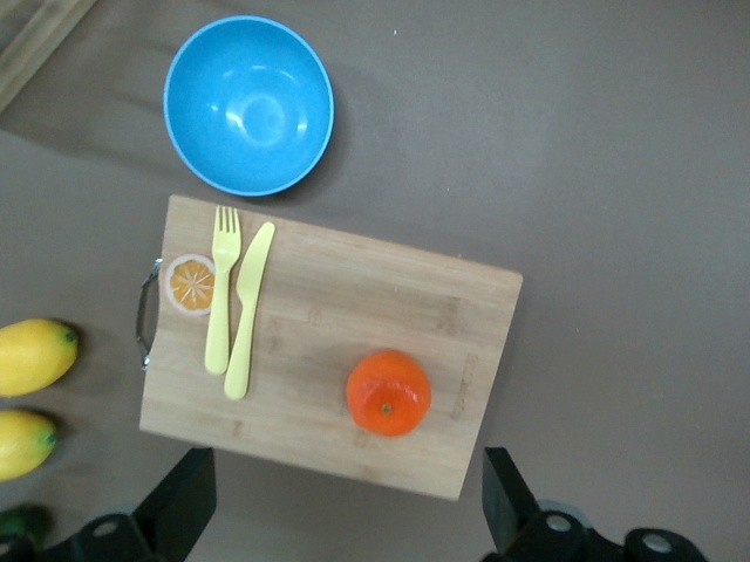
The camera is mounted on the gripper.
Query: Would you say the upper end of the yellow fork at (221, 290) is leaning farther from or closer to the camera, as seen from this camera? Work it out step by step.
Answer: Ends: upper (229, 207); lower (214, 374)
Axis, lower to upper (right, down, forward): [0.15, -0.97, -0.18]
Result: closer to the camera
